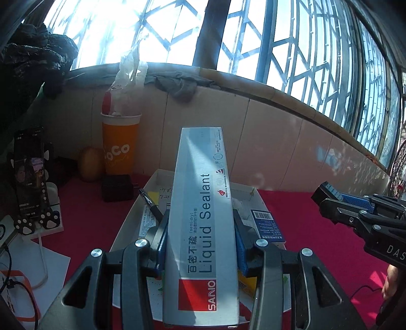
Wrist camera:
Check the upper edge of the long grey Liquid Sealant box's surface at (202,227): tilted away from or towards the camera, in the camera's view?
Away from the camera
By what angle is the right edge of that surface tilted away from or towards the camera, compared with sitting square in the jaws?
Towards the camera by 2°
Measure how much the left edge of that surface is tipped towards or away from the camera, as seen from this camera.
Away from the camera by 1°
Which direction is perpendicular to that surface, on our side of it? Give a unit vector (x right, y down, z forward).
(-0.01, -0.70, -0.71)
